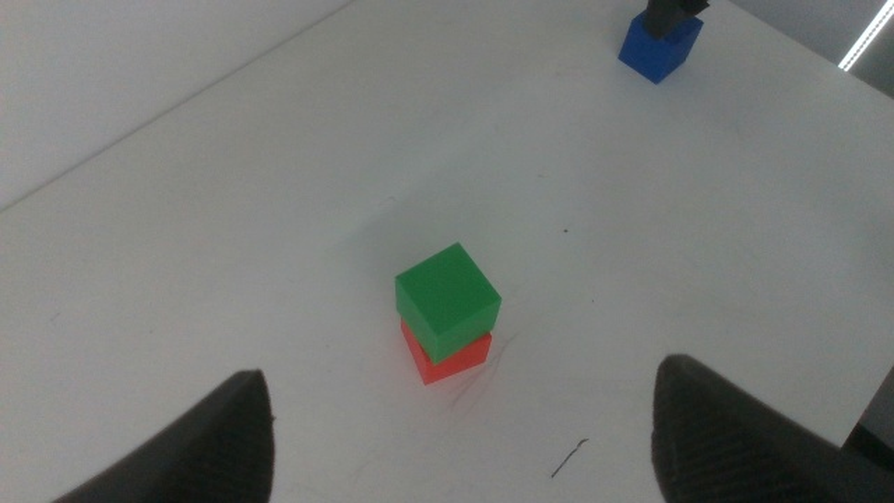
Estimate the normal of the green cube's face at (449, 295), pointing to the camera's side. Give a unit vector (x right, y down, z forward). [0.04, -0.46, -0.89]
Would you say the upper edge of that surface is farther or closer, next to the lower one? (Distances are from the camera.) farther
